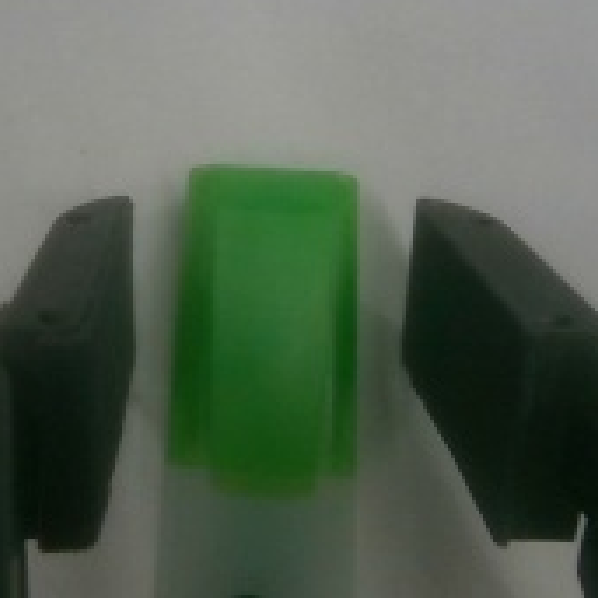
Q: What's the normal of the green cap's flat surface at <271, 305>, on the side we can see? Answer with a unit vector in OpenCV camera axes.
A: x=0.16, y=-0.21, z=-0.96
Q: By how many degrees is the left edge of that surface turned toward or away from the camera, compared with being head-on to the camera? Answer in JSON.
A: {"direction": "toward", "degrees": 7}
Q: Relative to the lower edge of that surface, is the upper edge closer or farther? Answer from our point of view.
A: farther
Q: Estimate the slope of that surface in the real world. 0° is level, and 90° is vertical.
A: 6 degrees
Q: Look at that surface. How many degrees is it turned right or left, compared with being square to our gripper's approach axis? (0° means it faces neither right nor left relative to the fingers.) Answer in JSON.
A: {"direction": "right", "degrees": 3}
